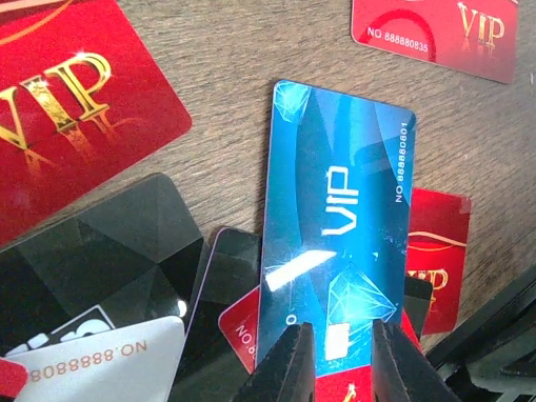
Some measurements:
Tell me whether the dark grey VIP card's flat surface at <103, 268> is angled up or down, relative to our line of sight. down
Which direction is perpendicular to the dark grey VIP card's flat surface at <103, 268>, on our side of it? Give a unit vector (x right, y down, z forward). (0.43, 0.08, -0.90)
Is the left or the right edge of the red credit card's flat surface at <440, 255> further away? right
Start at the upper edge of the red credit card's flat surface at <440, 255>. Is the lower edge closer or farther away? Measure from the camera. farther away
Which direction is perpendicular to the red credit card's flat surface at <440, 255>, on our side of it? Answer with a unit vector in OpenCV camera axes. (0.43, 0.08, -0.90)
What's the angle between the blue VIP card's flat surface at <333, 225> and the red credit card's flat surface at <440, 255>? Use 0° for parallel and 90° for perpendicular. 1 degree
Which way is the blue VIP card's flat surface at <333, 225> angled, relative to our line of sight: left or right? right
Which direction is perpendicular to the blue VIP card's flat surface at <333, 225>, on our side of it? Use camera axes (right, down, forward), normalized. (0.41, 0.06, -0.91)
